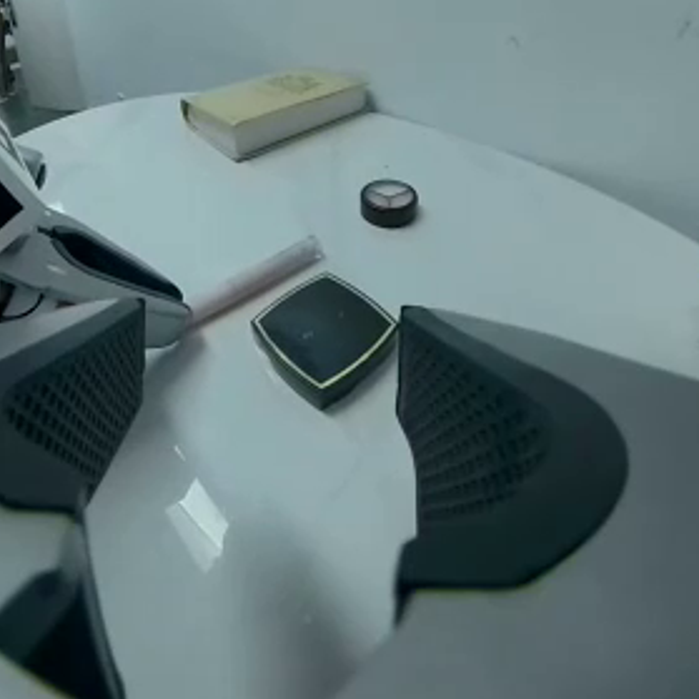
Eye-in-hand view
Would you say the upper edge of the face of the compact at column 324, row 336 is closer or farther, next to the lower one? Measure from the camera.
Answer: farther
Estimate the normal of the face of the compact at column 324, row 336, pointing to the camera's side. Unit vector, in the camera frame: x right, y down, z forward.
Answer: [0.03, -0.56, -0.83]
